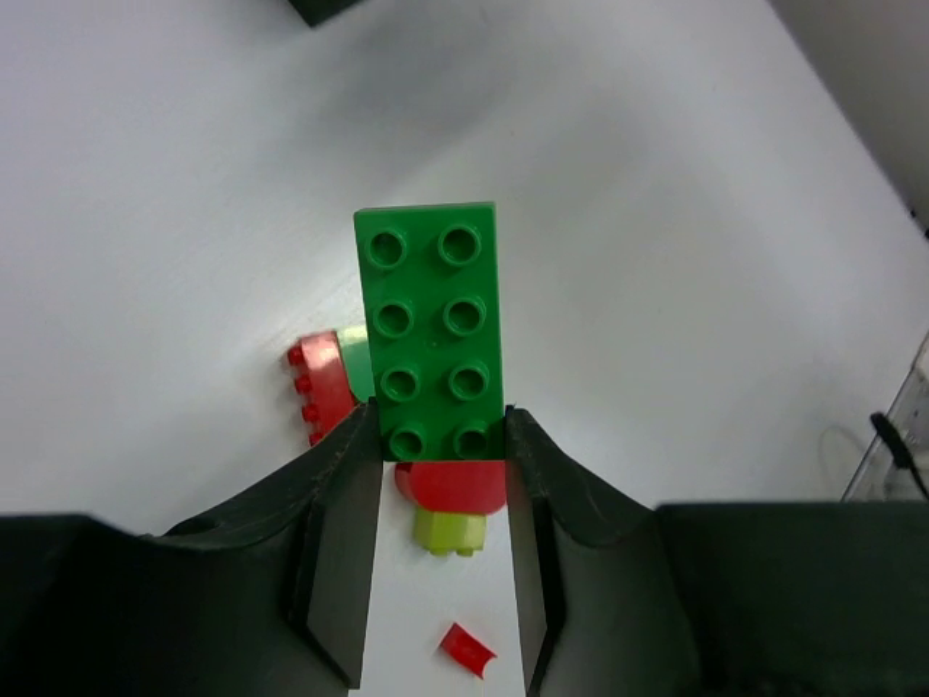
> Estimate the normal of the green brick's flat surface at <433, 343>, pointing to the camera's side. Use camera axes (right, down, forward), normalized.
[-0.06, 0.29, -0.95]
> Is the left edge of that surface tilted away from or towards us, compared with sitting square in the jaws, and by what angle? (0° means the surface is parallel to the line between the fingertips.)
away from us by 3°
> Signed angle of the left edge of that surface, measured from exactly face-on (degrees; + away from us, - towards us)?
6
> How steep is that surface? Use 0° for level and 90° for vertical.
35°
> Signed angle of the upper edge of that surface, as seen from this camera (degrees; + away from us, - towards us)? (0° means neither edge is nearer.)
-17
